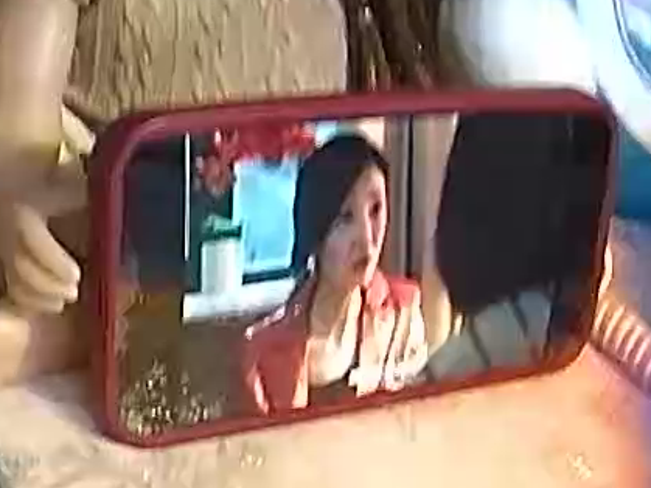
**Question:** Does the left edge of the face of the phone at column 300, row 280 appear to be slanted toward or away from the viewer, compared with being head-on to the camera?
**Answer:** Toward

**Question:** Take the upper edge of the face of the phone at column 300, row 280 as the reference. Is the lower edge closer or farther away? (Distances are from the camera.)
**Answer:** Farther away

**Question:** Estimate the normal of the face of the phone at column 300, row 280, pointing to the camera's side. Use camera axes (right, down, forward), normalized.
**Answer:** (0.54, 0.34, -0.77)

